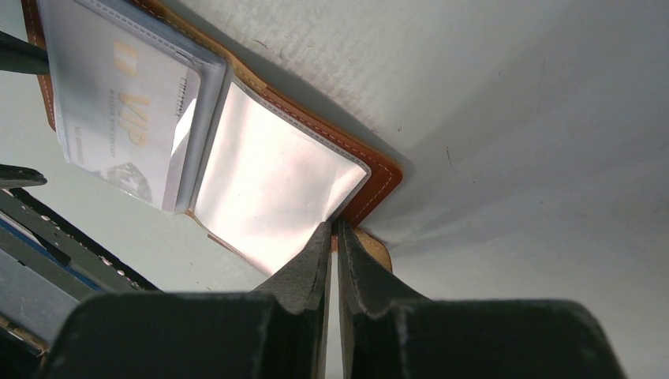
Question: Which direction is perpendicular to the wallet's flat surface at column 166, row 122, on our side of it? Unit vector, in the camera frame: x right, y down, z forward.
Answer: (-0.22, 0.64, -0.74)

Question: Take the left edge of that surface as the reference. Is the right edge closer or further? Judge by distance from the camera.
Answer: Closer

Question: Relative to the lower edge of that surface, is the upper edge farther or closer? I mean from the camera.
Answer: Closer

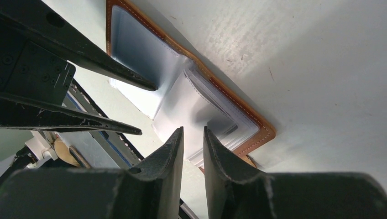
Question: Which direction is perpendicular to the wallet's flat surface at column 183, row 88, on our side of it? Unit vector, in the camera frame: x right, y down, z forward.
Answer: (-0.59, 0.46, -0.66)

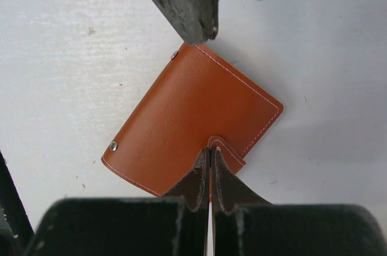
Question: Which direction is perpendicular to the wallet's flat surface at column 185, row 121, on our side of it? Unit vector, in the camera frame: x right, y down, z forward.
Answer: (-0.03, 0.31, -0.95)

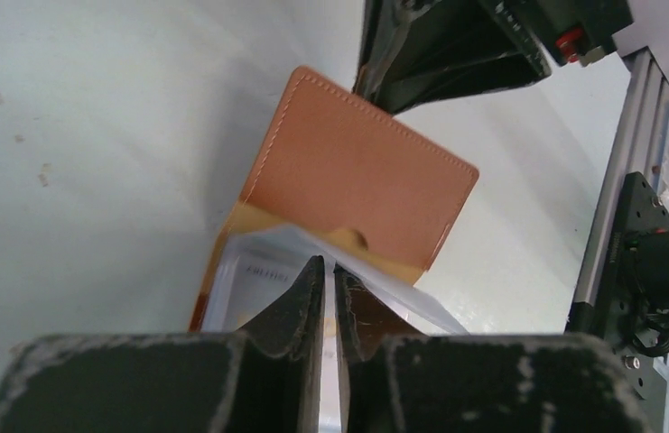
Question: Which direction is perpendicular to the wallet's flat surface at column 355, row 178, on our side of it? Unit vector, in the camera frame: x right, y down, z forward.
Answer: (0.30, 0.28, -0.91)

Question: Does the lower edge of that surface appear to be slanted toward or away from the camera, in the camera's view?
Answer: Away from the camera

